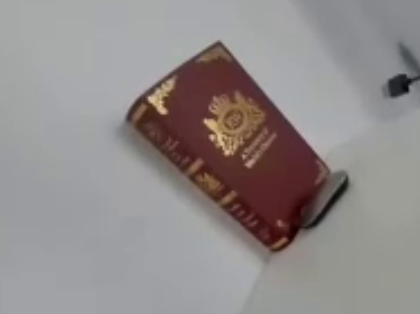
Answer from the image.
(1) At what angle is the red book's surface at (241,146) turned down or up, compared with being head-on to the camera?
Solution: 27° up
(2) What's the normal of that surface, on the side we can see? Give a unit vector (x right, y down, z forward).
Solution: [0.40, -0.39, -0.83]
